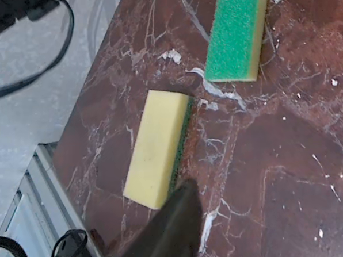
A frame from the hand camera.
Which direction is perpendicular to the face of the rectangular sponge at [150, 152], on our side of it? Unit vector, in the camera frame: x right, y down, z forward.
[-0.78, -0.14, -0.61]
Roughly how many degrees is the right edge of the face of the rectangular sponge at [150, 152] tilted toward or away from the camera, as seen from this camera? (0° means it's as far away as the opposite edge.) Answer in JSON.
{"direction": "toward", "degrees": 54}
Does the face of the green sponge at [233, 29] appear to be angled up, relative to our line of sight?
Yes.
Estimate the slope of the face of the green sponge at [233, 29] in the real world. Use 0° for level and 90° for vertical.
1 degree.
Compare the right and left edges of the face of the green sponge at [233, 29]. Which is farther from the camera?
Left.
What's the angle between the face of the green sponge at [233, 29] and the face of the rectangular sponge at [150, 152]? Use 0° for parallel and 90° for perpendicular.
2 degrees.
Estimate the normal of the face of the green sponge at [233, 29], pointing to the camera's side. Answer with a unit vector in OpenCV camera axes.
[-0.80, -0.13, -0.59]
